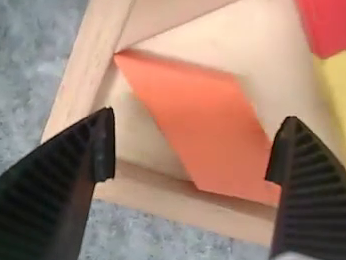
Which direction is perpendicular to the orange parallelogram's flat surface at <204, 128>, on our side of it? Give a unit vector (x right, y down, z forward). x=0.08, y=0.47, z=-0.88
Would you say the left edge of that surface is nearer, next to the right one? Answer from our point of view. yes
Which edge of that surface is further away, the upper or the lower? the lower edge
